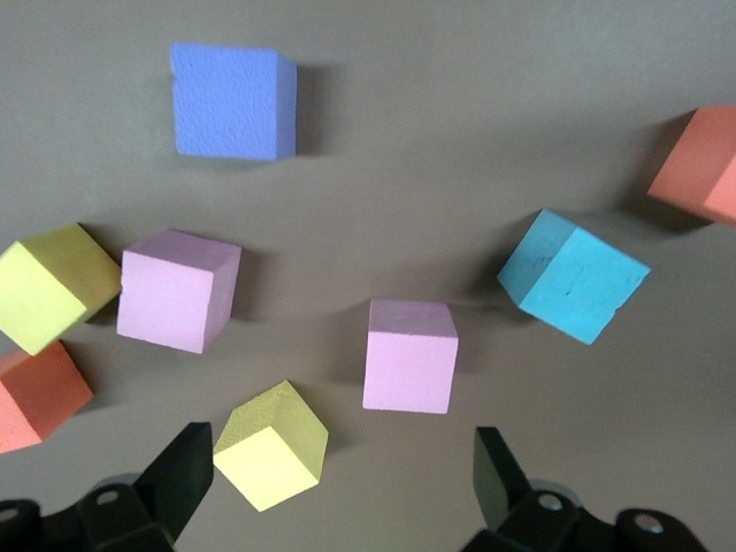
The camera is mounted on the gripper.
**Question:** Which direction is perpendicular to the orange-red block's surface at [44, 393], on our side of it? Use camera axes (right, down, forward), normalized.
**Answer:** x=0.94, y=-0.30, z=-0.15

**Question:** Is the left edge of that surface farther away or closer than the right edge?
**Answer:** Closer

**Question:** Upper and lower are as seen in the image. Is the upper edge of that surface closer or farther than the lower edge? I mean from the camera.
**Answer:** Farther

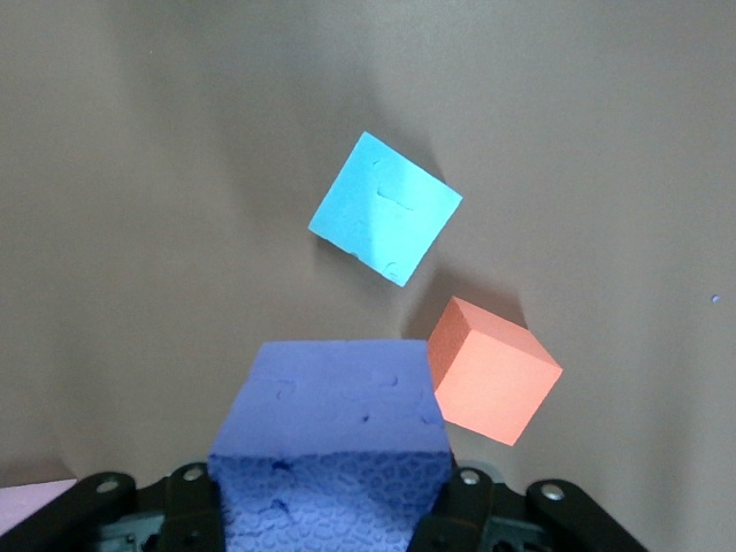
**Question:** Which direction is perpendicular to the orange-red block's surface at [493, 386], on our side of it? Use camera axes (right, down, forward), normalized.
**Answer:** x=-0.02, y=0.27, z=-0.96

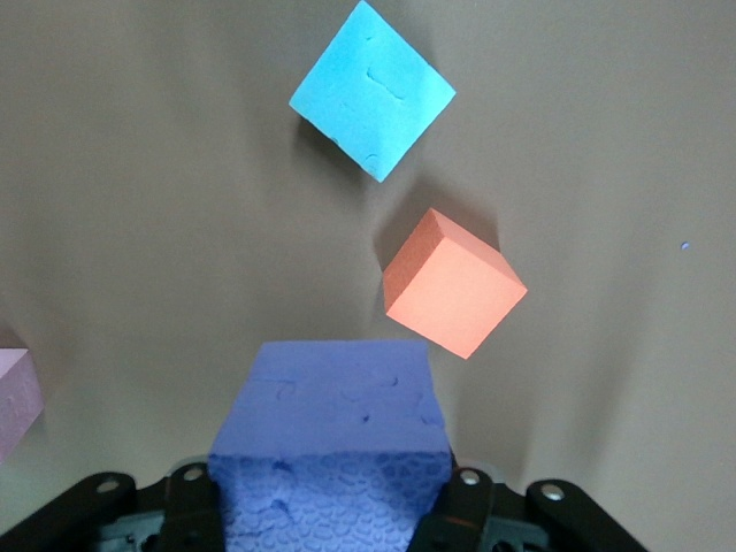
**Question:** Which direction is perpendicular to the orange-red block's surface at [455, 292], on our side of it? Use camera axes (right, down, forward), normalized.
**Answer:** x=-0.02, y=0.41, z=-0.91

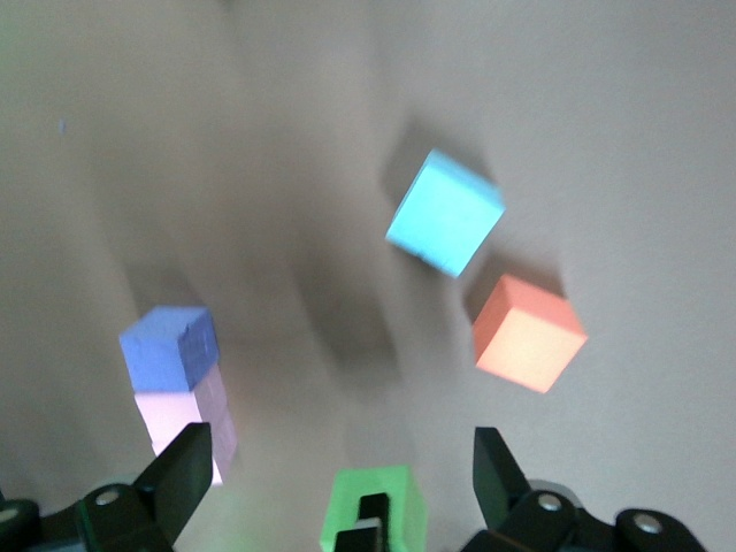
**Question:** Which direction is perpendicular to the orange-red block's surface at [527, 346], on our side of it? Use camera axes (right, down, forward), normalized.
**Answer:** x=-0.18, y=0.42, z=-0.89

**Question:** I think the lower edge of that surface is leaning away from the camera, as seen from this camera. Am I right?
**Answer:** Yes

